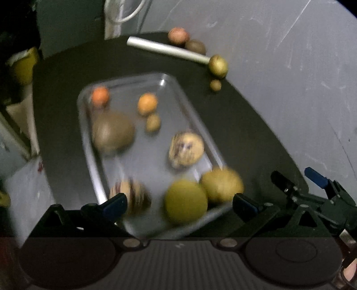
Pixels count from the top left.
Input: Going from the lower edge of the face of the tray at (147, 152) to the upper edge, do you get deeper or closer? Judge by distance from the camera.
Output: deeper
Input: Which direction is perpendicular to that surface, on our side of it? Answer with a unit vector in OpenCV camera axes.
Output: [0.27, -0.47, -0.84]
